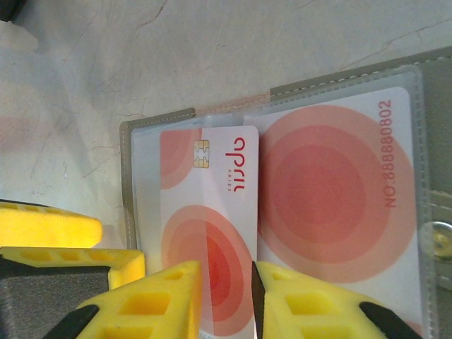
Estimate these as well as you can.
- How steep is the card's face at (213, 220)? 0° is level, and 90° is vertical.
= 1°
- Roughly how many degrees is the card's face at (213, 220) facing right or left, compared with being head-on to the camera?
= 43° left
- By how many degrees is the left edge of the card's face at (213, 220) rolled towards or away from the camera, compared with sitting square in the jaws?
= 40° away from the camera
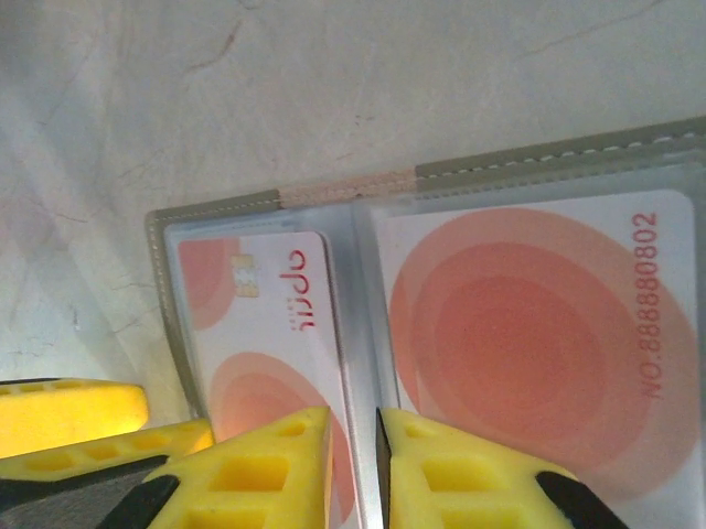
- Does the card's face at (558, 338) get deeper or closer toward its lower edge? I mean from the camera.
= deeper
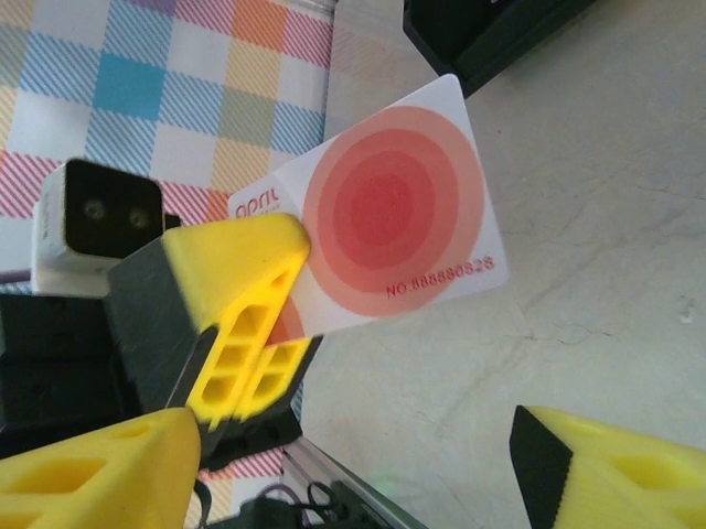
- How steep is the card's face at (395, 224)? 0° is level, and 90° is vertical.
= 30°
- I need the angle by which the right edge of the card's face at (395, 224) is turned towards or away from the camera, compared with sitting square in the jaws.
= 36° towards the camera
